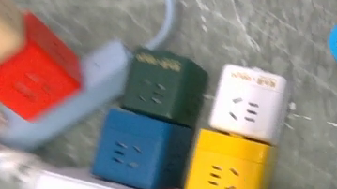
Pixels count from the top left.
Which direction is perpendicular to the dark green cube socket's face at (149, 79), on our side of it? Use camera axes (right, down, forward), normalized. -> [-0.36, -0.17, -0.92]
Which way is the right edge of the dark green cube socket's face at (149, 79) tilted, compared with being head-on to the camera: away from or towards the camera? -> Towards.
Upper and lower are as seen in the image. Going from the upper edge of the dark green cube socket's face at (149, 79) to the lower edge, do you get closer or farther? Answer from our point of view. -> Closer.
